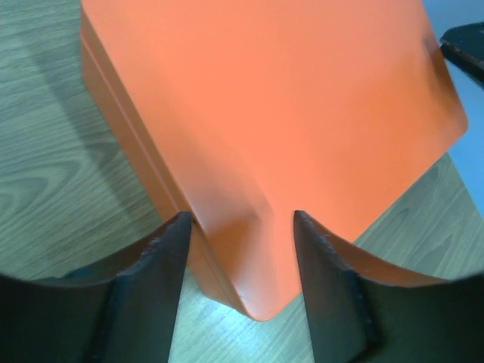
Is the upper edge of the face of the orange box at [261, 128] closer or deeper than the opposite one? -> deeper
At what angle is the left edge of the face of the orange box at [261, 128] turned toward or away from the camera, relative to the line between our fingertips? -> toward by 28 degrees
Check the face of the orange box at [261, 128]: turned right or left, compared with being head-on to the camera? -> right
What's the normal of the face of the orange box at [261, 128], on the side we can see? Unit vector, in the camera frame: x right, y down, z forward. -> [0.46, -0.14, -0.88]
